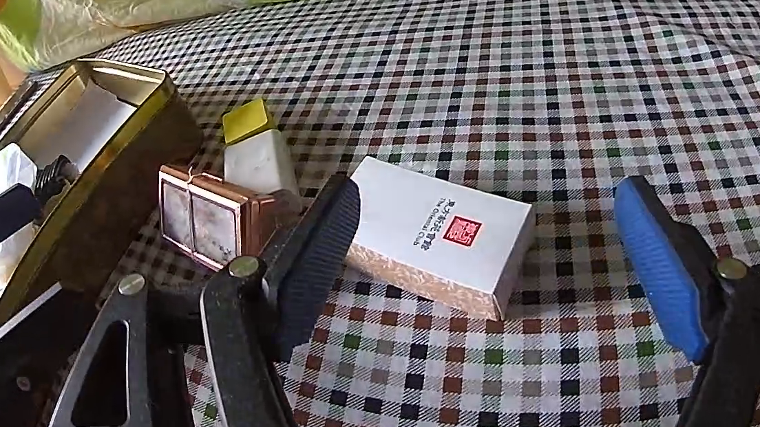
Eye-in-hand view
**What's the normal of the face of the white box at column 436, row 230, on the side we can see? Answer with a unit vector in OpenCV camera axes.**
(-0.26, -0.57, -0.78)

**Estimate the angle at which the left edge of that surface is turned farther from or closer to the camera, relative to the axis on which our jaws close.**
5 degrees farther.

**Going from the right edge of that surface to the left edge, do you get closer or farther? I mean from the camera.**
Farther.

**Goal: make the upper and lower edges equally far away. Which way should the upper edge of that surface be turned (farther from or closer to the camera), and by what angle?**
Turn it 33 degrees closer to the camera.

